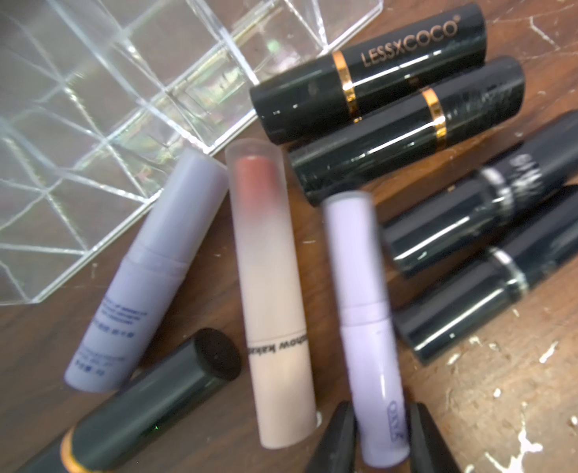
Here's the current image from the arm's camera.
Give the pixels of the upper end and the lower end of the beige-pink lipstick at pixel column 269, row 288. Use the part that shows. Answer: column 249, row 138 and column 291, row 445
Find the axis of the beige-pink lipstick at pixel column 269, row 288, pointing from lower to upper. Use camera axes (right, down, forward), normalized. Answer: (-0.13, -0.97, 0.19)
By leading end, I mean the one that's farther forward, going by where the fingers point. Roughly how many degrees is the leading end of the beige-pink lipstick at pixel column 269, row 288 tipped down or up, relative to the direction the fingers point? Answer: up by 59°
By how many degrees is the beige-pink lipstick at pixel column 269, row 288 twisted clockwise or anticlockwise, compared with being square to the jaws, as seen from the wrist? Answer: anticlockwise by 11°
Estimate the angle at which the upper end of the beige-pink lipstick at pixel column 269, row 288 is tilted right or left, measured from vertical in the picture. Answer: left by 8°
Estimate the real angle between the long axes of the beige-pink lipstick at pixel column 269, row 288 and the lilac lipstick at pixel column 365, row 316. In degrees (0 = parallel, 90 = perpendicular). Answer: 1°
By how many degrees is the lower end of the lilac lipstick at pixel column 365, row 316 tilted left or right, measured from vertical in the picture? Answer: right by 9°
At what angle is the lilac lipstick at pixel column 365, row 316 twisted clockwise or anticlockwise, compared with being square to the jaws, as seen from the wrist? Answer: anticlockwise by 11°
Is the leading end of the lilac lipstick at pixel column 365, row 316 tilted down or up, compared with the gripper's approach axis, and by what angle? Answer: up by 60°
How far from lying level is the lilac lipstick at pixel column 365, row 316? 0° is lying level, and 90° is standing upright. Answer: 0°
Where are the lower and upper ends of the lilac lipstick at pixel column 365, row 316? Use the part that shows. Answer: column 388, row 468 and column 346, row 191
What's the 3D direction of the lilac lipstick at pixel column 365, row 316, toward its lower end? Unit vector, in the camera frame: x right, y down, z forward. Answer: (0.13, 0.98, -0.18)
